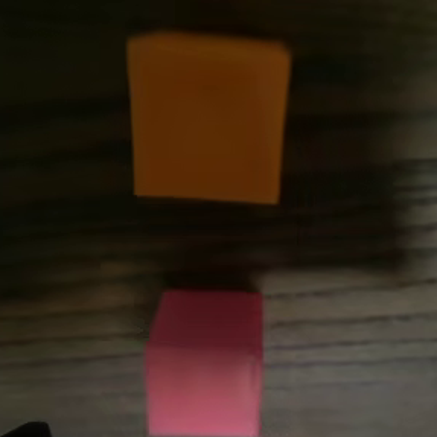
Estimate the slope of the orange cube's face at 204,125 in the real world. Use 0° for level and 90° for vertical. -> 2 deg
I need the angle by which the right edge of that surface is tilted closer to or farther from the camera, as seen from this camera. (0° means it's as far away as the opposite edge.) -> Closer to the camera by 6 deg
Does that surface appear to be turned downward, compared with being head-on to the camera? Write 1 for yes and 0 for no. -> 1
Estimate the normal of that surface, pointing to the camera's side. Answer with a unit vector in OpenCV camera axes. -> [-0.08, 0.34, -0.94]
